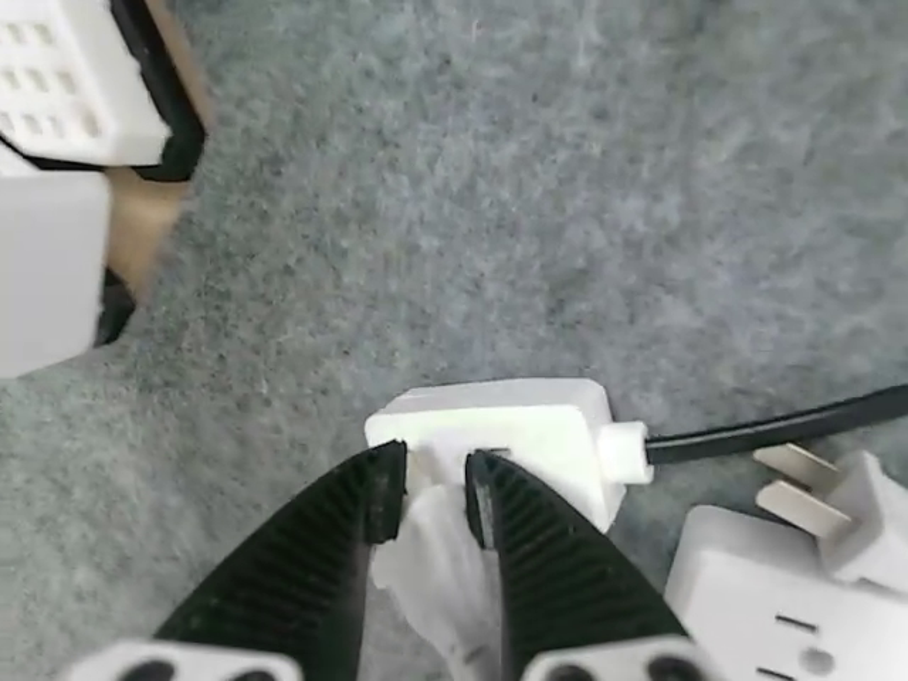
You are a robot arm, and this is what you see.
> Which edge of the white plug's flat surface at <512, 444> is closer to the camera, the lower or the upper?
upper
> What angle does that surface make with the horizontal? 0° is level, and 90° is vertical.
4°
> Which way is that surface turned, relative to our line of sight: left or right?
left
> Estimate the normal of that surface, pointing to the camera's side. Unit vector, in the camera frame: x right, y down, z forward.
[-0.28, 0.27, -0.92]
